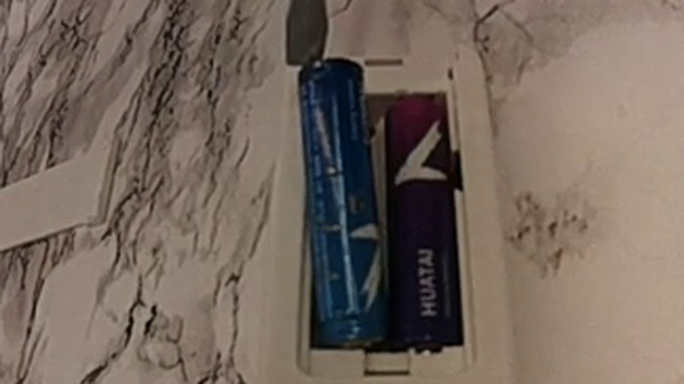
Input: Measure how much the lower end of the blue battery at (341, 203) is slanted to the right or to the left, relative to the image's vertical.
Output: 6 degrees to the right
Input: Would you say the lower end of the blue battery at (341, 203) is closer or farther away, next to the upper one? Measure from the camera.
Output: closer
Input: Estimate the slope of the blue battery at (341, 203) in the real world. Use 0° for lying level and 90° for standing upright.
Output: 11 degrees
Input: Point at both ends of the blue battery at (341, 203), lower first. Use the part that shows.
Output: (357, 346) and (327, 60)
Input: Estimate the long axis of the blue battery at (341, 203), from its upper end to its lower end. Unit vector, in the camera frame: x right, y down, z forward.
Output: x=0.10, y=0.93, z=-0.36
